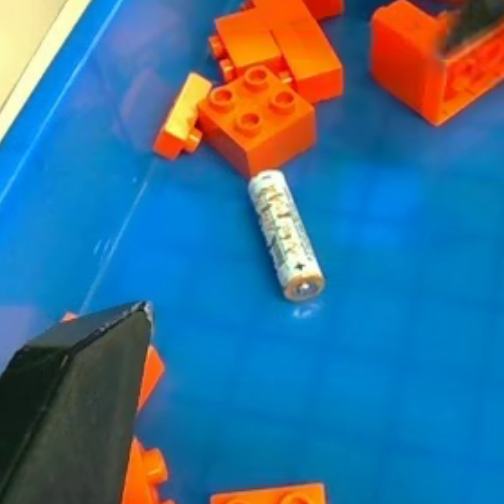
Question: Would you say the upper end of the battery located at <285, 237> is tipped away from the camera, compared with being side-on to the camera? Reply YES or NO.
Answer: YES

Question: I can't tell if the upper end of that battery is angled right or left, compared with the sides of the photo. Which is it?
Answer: Left.

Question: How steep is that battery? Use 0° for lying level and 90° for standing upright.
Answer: 1°.

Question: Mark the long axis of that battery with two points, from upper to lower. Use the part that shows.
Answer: <260, 172> and <309, 300>

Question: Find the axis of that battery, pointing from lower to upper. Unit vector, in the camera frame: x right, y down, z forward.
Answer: (-0.27, -0.78, 0.56)

